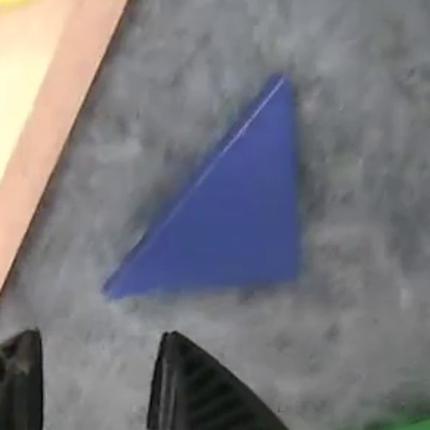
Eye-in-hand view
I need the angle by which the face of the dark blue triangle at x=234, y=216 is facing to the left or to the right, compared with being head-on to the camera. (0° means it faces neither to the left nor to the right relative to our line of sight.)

14 degrees right.

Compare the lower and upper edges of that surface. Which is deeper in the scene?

Lower.

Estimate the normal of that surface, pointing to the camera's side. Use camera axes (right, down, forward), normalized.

x=0.20, y=0.25, z=-0.95

